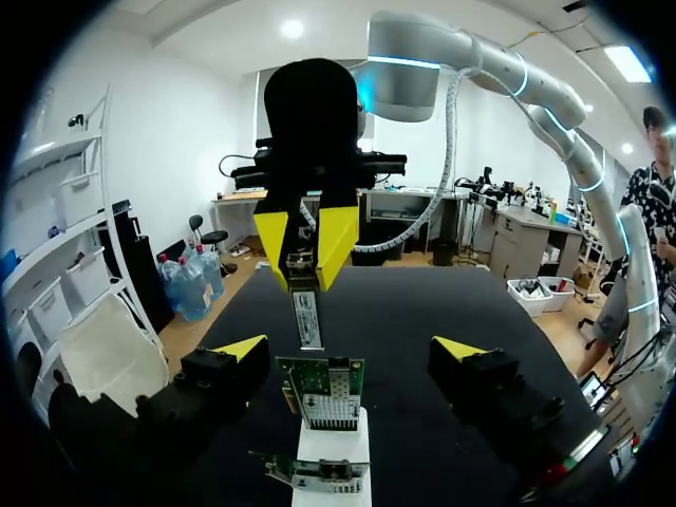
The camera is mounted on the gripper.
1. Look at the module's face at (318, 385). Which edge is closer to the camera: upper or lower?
the upper edge
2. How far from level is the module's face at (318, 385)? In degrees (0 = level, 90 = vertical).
86 degrees
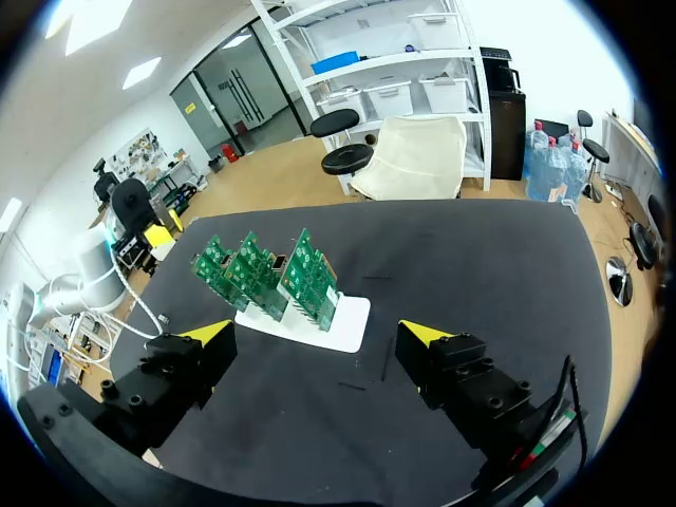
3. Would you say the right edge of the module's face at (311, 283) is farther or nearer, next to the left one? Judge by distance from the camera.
farther
